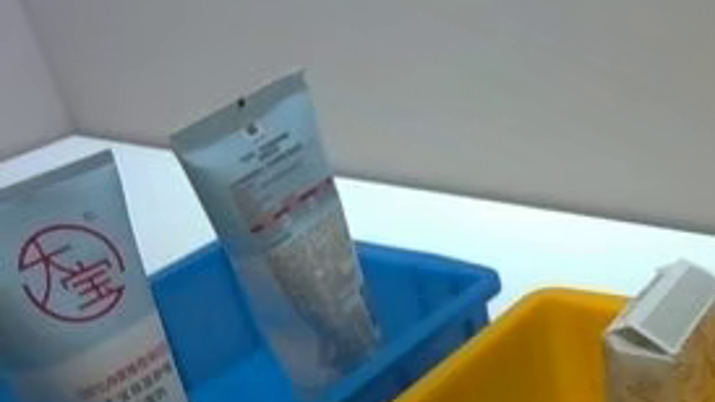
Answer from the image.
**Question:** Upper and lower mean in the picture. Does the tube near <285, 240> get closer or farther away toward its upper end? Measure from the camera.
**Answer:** Closer.

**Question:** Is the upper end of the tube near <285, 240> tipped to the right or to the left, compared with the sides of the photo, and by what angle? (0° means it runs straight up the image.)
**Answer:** To the left by 20 degrees.

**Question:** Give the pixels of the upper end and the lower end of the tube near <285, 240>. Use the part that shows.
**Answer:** <229, 83> and <339, 389>

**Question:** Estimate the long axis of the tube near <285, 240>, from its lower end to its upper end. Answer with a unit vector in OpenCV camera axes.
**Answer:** [-0.20, -0.81, -0.55]

